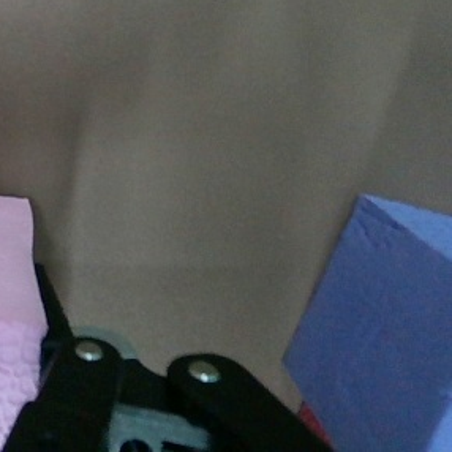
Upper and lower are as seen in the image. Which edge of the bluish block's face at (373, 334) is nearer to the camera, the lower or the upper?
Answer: the lower edge
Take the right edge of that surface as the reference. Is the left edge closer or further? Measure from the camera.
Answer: further
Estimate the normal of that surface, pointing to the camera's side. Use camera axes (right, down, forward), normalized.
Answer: x=-0.89, y=-0.24, z=-0.38
